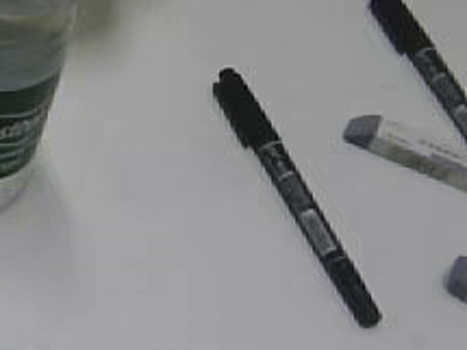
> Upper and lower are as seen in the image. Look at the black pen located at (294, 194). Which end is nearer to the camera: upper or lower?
Lower.
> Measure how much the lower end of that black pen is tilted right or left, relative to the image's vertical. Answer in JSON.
{"direction": "right", "degrees": 32}
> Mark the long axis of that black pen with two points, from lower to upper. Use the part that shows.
(374, 324) and (219, 72)
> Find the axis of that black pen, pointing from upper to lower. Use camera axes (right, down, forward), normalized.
x=0.39, y=0.75, z=-0.53
